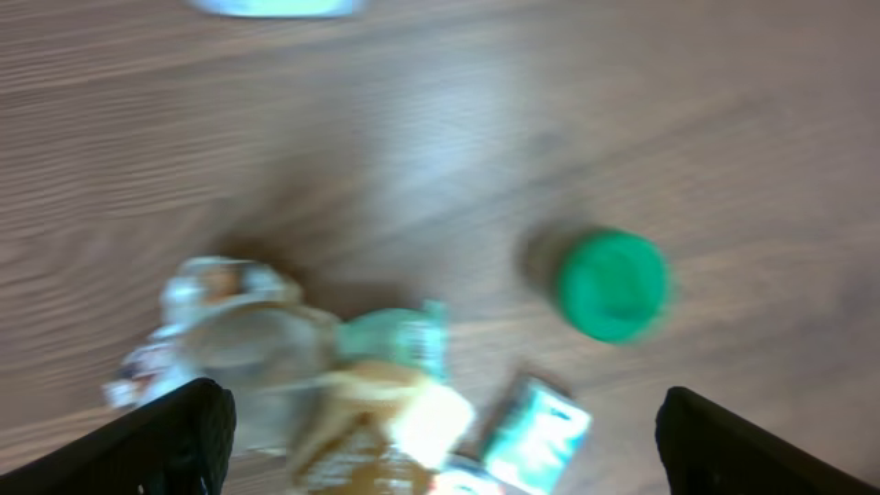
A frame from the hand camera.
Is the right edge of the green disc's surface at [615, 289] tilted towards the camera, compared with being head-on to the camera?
no
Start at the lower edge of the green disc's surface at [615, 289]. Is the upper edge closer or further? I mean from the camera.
closer
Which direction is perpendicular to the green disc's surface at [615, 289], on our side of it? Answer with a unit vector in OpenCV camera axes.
x=0.13, y=0.17, z=-0.98
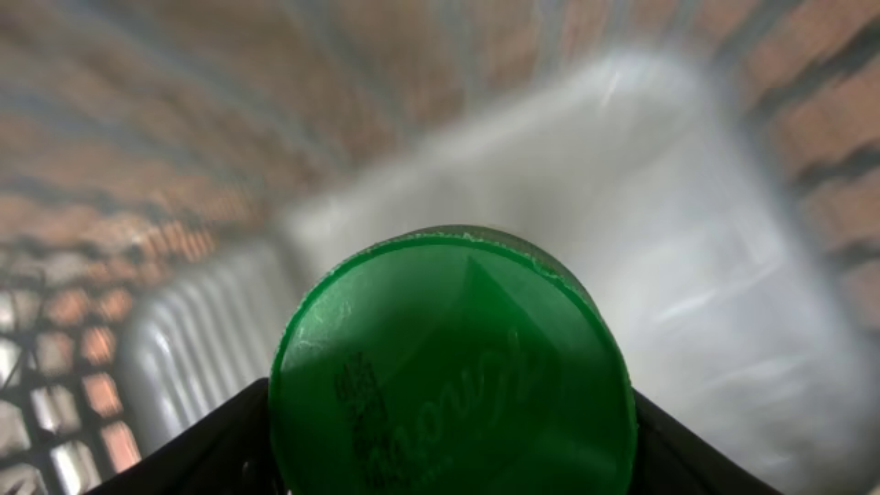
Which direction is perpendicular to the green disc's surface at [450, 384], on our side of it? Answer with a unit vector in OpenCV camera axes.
x=-0.13, y=-0.04, z=-0.99
